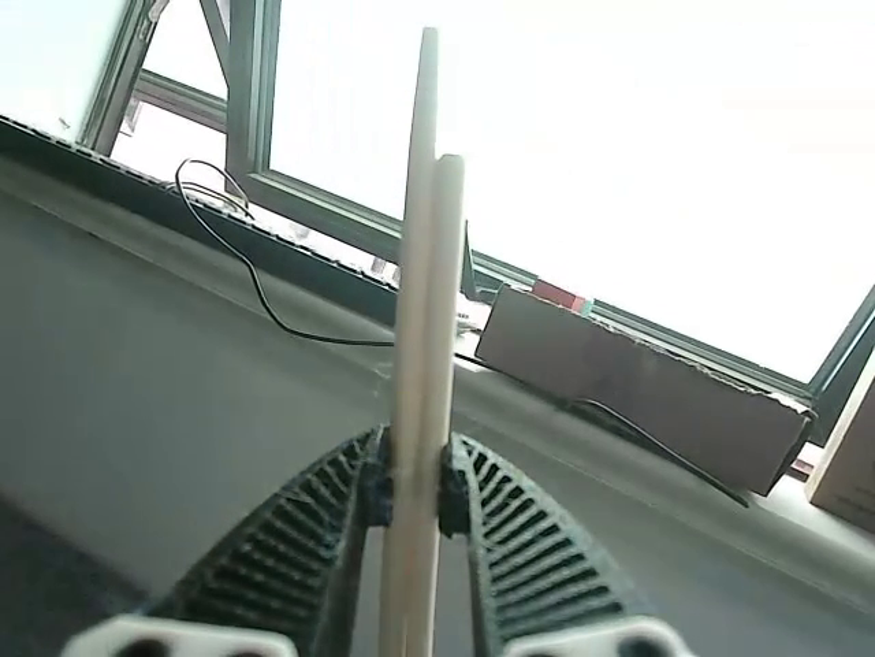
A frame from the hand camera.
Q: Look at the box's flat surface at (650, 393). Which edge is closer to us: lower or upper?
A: Upper.
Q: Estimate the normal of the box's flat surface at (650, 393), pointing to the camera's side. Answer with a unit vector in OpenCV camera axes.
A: [-0.44, 0.08, -0.89]
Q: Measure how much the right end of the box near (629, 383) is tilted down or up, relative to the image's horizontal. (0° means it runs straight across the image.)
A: 26° down.
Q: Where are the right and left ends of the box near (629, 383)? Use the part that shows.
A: (793, 462) and (489, 316)
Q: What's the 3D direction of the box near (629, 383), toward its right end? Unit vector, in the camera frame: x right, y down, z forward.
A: [0.83, 0.42, -0.38]
